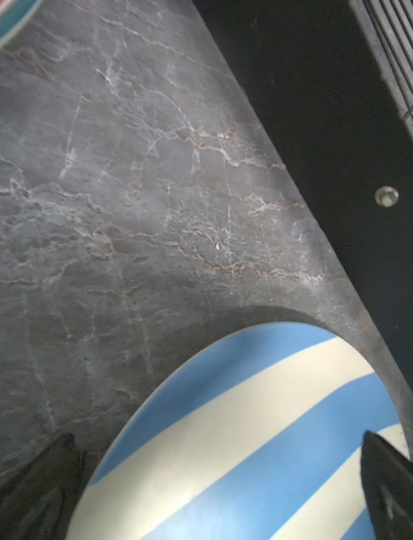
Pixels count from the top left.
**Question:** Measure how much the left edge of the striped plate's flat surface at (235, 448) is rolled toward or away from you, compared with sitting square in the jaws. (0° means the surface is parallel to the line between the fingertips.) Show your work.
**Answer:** Normal (right, down, forward): [0.51, -0.15, -0.85]
Line between the fingertips: [1.00, 0.00, -0.04]
Result: 33 degrees toward

